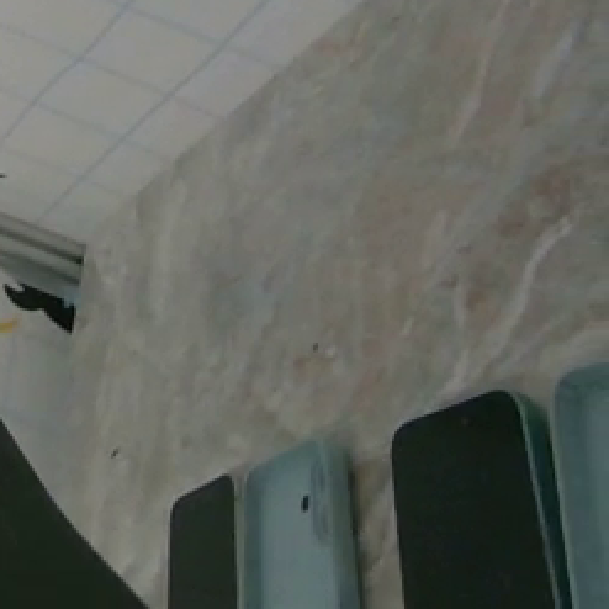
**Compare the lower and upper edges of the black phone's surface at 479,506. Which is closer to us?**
the lower edge

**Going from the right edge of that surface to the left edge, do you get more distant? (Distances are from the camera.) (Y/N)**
Y

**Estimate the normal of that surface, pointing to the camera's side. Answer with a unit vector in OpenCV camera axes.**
[-0.83, -0.27, -0.49]

